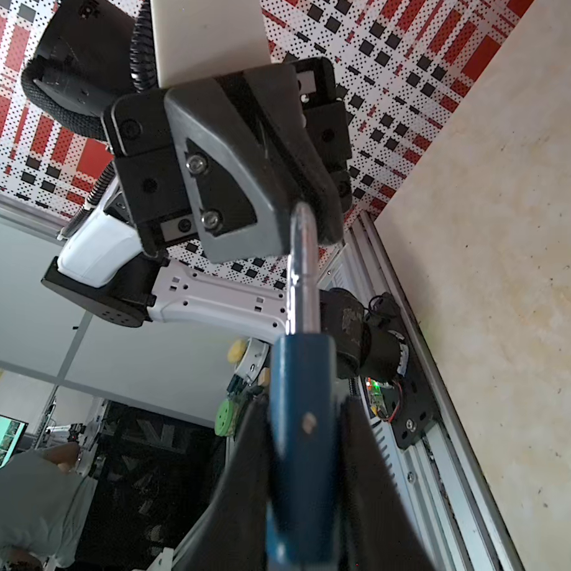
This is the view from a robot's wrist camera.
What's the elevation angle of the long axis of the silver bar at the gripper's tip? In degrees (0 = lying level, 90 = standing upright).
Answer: 5°
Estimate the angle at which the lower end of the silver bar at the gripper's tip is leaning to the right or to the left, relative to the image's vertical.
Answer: 0°
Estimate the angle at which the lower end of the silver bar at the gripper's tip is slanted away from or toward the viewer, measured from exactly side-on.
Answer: 32° toward
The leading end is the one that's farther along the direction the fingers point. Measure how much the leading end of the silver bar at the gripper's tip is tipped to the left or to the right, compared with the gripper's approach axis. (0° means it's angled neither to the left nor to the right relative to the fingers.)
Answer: 1° right
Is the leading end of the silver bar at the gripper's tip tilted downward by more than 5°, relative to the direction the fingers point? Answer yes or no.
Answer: No
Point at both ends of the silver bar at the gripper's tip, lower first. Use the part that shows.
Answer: (303, 334) and (304, 202)
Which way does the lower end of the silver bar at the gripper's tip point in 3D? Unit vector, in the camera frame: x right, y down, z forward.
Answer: [-0.03, 0.88, -0.48]
